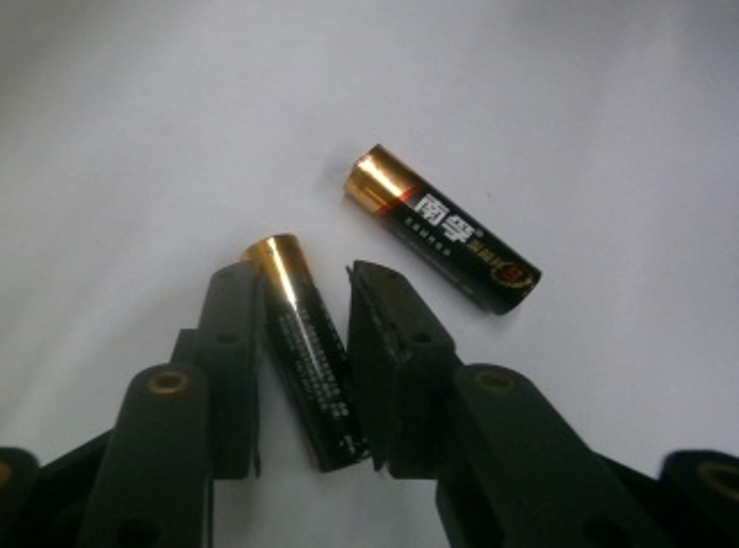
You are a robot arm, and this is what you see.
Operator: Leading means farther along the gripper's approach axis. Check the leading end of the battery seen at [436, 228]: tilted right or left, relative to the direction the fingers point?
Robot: left
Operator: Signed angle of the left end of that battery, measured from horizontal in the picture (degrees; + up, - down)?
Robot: 40
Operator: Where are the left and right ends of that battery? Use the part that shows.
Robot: [356, 163] and [522, 299]
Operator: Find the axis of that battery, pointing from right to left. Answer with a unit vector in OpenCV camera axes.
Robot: x=-0.75, y=-0.66, z=0.01
